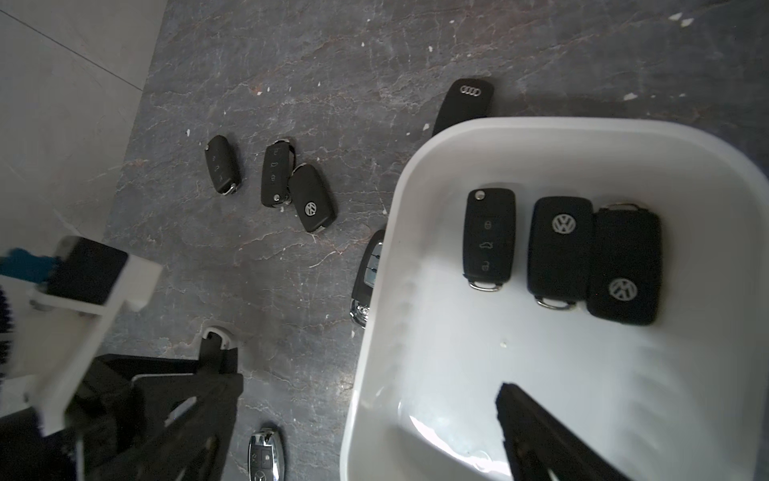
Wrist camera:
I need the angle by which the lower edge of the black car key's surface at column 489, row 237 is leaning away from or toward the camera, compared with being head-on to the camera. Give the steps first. Normal (right, down, forward): (-0.40, -0.10, -0.91)
Result: toward the camera by 7°
